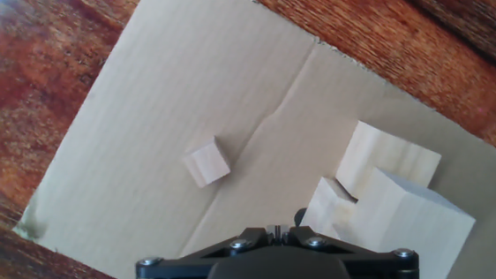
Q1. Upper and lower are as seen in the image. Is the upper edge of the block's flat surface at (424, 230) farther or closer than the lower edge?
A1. Closer.

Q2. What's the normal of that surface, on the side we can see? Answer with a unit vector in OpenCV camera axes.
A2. [0.01, 0.18, -0.98]

